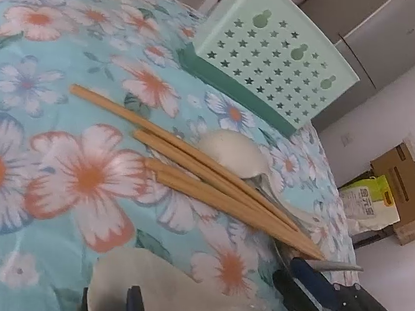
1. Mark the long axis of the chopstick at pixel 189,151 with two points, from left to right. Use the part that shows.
70,85 and 299,230
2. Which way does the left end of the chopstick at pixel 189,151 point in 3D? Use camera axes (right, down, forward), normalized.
x=-0.74, y=-0.48, z=-0.47
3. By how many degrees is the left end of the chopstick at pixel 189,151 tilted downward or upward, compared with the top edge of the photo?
32 degrees up
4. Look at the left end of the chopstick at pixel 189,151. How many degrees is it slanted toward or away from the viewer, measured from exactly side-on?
31 degrees toward
